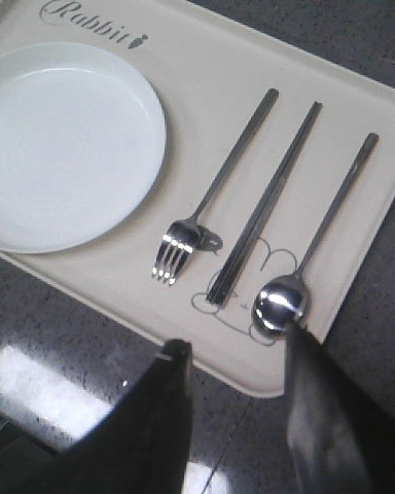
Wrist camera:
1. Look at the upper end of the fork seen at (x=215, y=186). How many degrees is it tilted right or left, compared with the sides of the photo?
32° right
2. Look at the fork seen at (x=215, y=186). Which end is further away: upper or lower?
Upper
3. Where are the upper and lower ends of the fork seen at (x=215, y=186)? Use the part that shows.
(x=275, y=89) and (x=156, y=280)
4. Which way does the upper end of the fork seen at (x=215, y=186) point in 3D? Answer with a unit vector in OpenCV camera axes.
x=0.50, y=-0.82, z=0.29
